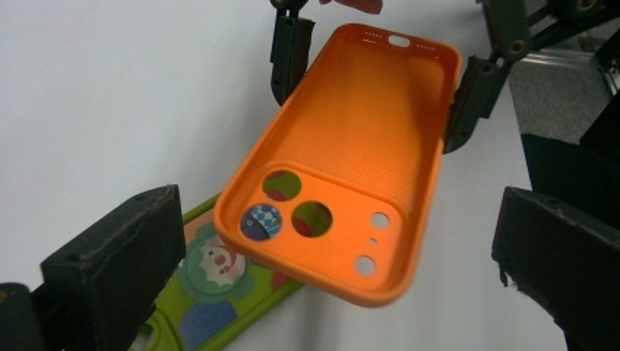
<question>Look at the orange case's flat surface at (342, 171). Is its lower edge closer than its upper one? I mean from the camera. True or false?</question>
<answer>True</answer>
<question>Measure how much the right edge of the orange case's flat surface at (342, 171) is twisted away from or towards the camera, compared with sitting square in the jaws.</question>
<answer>2 degrees away</answer>
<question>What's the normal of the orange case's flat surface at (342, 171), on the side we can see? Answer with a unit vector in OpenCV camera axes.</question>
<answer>[0.03, -0.55, -0.84]</answer>
